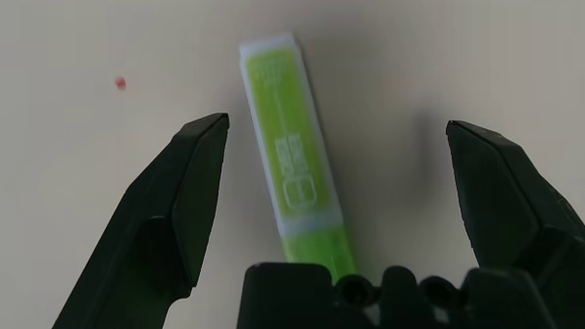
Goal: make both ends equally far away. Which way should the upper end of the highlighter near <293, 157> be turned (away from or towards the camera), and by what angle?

turn it 2° towards the camera

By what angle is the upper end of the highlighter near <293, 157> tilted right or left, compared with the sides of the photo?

14° left

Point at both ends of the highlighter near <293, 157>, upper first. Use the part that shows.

<263, 38> and <325, 283>

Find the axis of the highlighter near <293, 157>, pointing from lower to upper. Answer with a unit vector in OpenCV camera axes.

x=-0.25, y=-0.97, z=0.02

